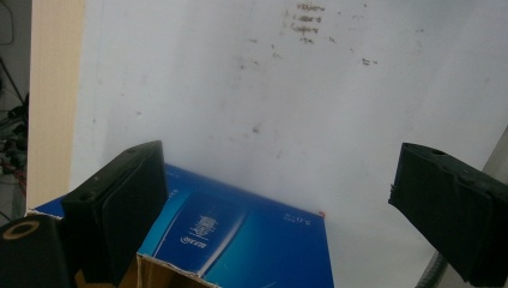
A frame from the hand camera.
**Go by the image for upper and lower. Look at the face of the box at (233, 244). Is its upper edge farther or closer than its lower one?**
Farther.

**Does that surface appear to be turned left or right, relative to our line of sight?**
Right.

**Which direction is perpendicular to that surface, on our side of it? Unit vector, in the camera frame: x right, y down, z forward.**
x=0.27, y=-0.93, z=-0.26

